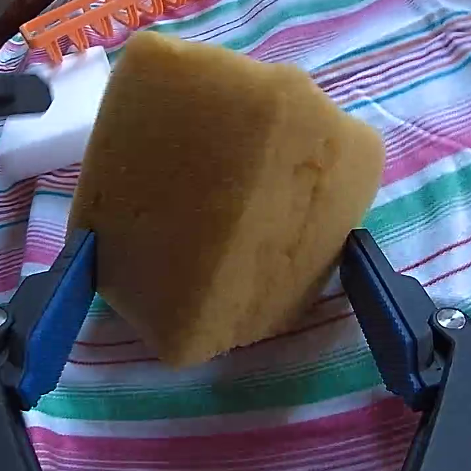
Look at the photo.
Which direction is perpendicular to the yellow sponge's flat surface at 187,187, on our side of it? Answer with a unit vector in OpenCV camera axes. x=-0.50, y=0.16, z=-0.85
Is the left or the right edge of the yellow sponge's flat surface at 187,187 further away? Left
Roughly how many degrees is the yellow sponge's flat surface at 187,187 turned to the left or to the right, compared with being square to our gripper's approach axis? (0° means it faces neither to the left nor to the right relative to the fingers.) 34° left
